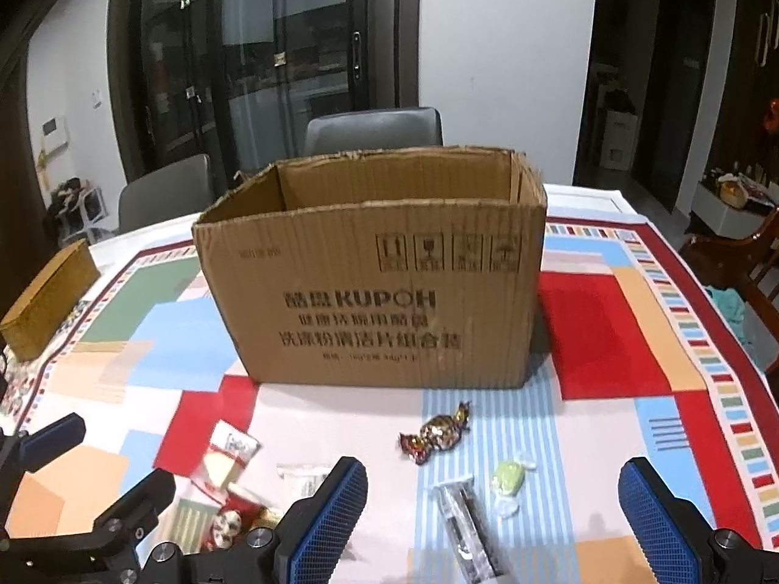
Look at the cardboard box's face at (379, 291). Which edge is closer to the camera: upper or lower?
Upper.

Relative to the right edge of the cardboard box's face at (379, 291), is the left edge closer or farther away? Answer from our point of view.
Farther away.

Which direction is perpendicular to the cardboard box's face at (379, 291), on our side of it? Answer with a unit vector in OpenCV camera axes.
x=-0.18, y=0.57, z=-0.80

